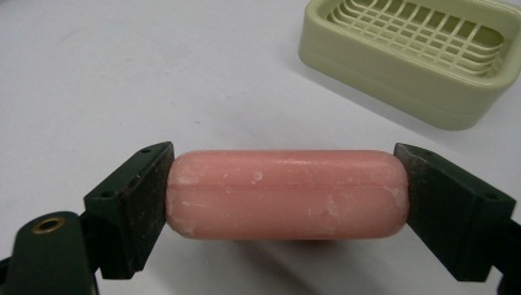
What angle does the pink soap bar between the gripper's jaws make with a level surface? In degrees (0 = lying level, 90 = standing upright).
3 degrees

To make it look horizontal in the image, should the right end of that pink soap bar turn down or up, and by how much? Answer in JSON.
{"turn": "up", "degrees": 1}

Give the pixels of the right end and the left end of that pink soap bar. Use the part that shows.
[408, 198] and [166, 195]

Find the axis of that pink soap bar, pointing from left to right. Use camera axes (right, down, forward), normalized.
[1.00, 0.01, -0.01]

